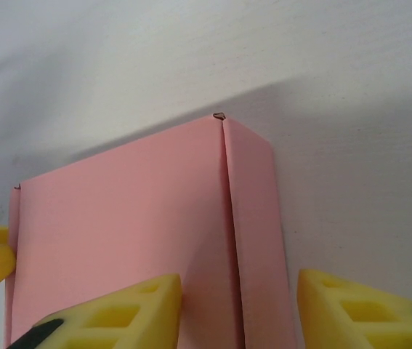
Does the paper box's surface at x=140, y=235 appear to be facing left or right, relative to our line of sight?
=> left
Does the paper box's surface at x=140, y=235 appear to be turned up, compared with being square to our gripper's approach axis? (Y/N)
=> Y
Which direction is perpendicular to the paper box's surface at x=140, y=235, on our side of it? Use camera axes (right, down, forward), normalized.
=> x=-0.58, y=-0.09, z=-0.81
